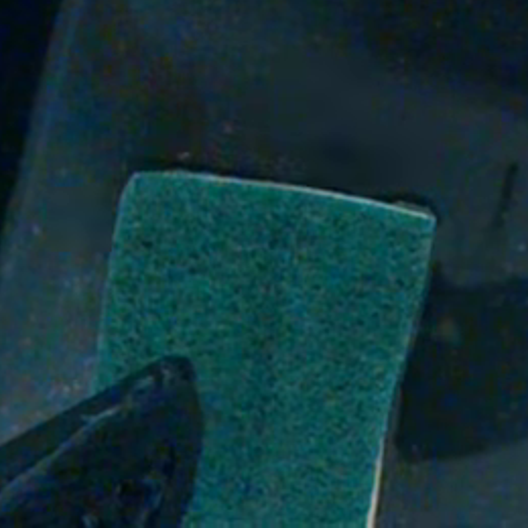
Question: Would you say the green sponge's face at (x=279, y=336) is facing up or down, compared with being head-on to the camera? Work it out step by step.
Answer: Normal (right, down, forward): x=-0.11, y=0.08, z=-0.99
Result: down

